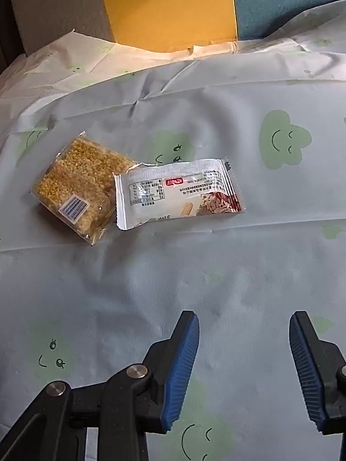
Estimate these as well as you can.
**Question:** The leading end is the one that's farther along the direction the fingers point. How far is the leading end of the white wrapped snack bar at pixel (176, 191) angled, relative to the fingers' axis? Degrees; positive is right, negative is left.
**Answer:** 73

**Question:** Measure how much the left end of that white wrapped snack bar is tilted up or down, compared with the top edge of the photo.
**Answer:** 7° down.

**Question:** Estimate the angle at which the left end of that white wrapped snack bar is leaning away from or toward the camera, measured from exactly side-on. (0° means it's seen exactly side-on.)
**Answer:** 3° toward the camera.

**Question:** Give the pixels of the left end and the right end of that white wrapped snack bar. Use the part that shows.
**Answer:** (113, 200) and (240, 184)

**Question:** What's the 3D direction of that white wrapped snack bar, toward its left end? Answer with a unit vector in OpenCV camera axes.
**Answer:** x=-0.99, y=0.13, z=-0.03

